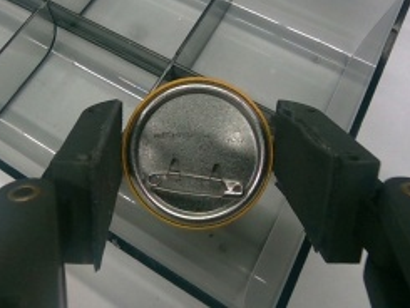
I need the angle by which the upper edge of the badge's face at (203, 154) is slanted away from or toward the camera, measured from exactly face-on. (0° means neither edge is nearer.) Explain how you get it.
Normal (right, down, forward): [0.01, 0.02, -1.00]
Result: 1° toward the camera.

